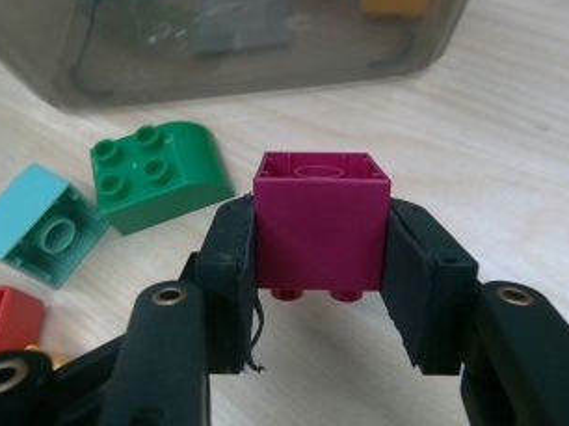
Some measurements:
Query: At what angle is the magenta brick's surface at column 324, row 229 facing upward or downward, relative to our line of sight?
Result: 21° downward
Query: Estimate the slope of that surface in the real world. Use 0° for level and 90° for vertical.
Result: 46°
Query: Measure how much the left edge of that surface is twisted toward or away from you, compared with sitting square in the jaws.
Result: 2° away from me
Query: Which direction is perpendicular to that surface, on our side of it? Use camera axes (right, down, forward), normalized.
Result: x=-0.03, y=0.31, z=-0.95
